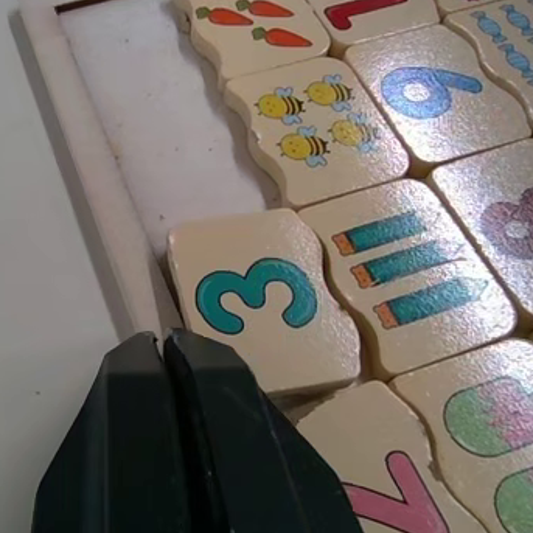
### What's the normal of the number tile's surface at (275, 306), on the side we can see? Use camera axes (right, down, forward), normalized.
[0.20, -0.48, -0.86]

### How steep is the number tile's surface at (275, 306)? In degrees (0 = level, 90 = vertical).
4 degrees.

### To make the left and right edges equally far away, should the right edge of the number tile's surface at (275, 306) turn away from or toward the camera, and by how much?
Turn it 14 degrees toward the camera.

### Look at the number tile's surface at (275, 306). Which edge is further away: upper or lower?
Upper.

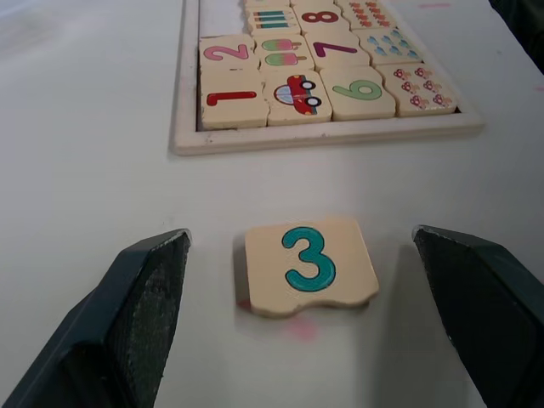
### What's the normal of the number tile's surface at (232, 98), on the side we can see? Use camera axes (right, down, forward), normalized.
[0.01, -0.62, -0.79]

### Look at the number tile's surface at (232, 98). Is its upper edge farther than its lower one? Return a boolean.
True

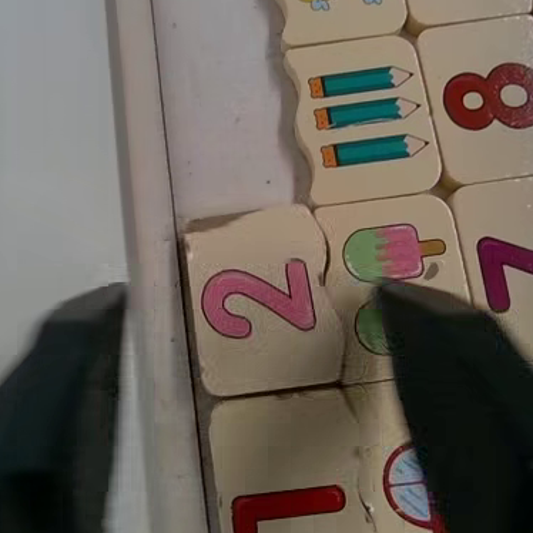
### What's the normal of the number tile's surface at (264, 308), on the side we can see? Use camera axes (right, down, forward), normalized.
[0.00, -0.16, -0.99]

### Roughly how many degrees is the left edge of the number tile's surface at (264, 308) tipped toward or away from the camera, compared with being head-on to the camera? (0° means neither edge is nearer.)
0 degrees.

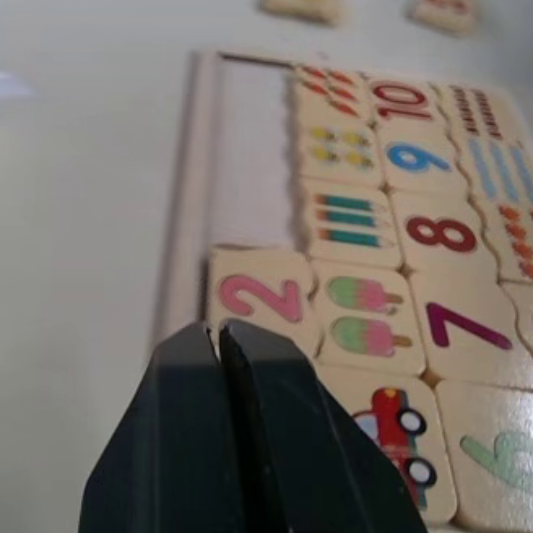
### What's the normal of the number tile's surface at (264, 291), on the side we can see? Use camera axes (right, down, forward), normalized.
[0.19, -0.71, -0.68]

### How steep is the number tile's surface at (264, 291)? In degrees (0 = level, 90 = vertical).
2 degrees.

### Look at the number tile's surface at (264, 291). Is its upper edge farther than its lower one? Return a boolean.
True

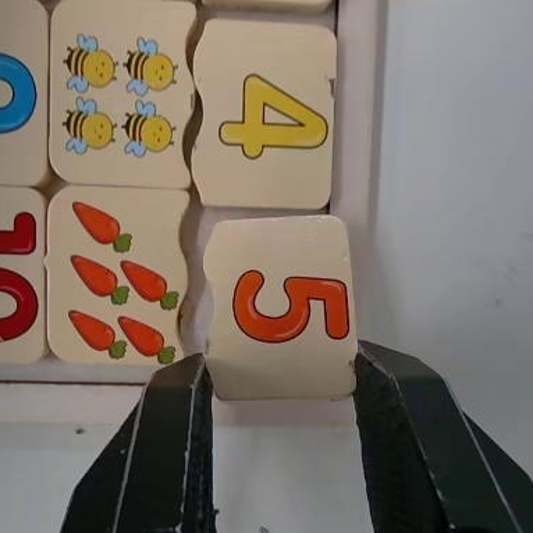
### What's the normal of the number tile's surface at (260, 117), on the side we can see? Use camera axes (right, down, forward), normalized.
[0.12, 0.03, -0.99]

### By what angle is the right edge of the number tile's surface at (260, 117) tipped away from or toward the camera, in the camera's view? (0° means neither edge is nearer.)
6 degrees away.

